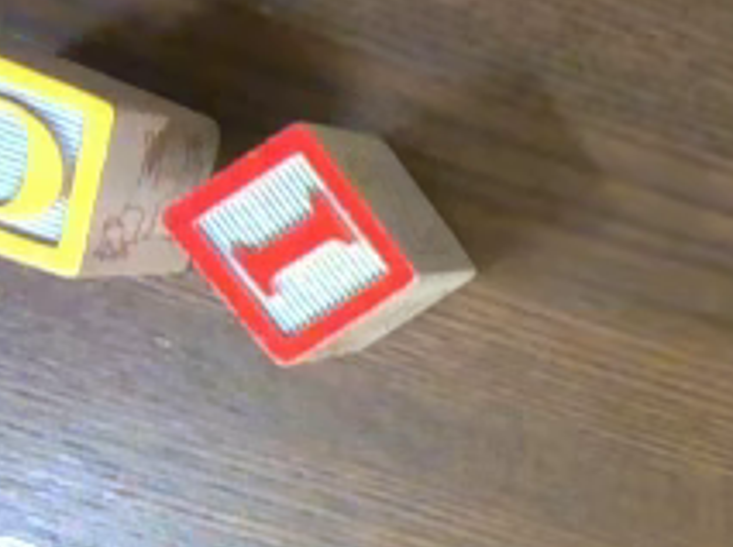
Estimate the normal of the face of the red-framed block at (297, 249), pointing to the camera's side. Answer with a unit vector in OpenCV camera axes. [-0.39, 0.06, -0.92]
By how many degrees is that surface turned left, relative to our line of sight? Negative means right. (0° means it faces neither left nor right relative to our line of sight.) 26
